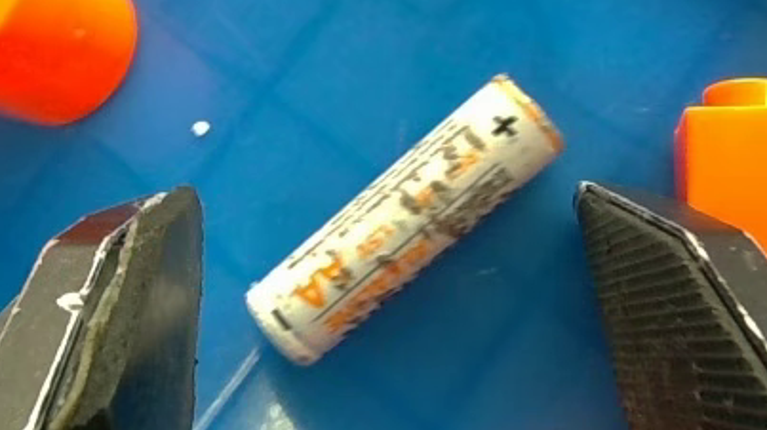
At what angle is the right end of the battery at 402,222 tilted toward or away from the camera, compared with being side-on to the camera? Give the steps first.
Ends: right 538,104; left 266,338
Axis, left to right (right, down, forward): [0.75, -0.65, -0.12]
Result: 6 degrees toward

